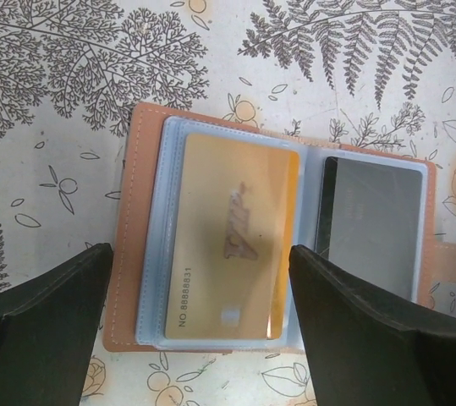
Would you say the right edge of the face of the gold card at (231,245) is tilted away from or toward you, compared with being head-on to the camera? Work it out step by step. Normal (right, down, forward): x=0.32, y=-0.01, z=-0.95
Result: Away from me.
